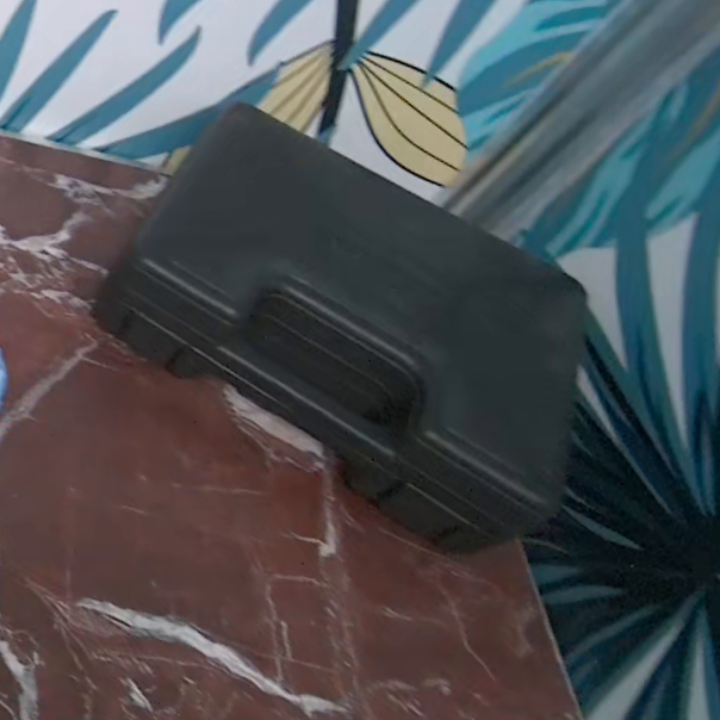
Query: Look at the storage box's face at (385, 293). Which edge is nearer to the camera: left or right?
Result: the left edge
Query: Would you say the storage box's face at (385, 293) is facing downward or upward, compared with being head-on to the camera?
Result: upward
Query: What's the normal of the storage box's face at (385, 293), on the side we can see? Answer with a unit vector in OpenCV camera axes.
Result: [0.56, -0.57, -0.60]
